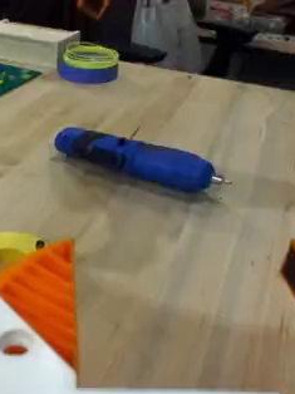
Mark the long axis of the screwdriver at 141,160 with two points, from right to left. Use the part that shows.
229,183 and 55,138
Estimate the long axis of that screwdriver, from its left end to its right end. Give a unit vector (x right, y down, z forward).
x=0.92, y=0.28, z=-0.28
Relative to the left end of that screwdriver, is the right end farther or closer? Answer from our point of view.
Closer.
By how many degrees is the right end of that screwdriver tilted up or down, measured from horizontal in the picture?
15° down.
